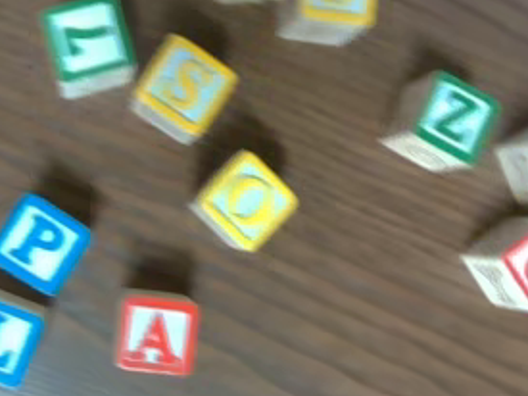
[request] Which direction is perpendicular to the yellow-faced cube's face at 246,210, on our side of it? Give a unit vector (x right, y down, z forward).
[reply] [0.24, -0.03, -0.97]
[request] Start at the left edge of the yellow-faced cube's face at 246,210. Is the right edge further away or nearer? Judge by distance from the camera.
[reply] further away
